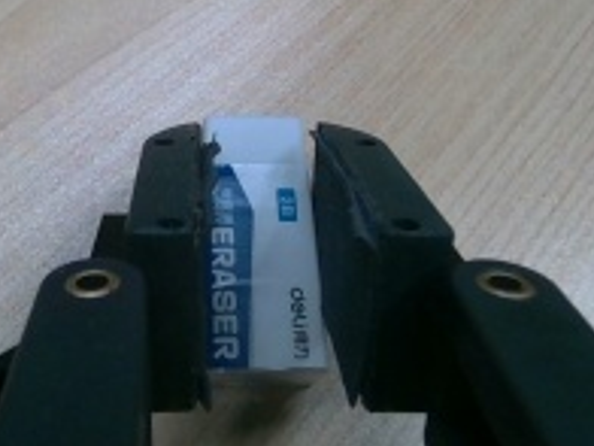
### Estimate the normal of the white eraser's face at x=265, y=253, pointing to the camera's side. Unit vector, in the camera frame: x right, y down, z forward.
x=0.19, y=-0.44, z=-0.88

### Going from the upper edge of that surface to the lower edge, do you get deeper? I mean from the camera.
no

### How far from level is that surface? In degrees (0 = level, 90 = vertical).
2 degrees

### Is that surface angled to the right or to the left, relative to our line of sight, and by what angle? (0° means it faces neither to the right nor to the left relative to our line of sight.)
right by 9 degrees

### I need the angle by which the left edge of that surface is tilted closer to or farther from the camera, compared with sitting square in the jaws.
closer by 3 degrees

